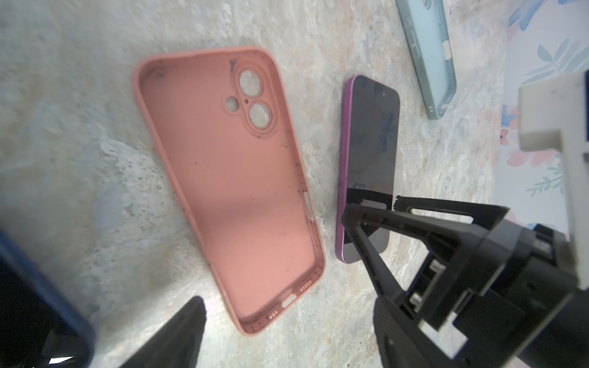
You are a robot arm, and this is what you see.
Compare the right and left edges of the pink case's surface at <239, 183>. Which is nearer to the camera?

left

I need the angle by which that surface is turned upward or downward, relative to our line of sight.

3 deg down

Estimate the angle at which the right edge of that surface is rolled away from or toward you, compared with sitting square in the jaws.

33 deg away

